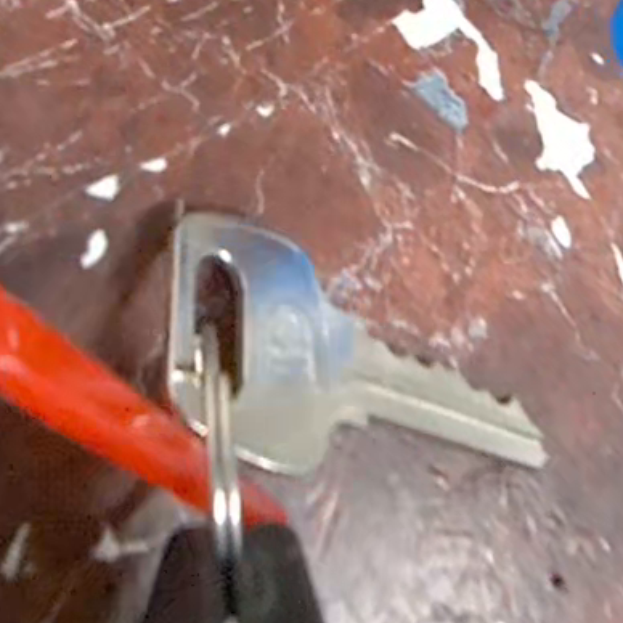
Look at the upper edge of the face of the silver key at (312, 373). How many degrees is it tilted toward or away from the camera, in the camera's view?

6 degrees away

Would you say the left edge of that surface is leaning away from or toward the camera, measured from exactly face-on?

Toward

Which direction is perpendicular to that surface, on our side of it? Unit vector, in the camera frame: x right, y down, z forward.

(0.62, -0.13, -0.77)

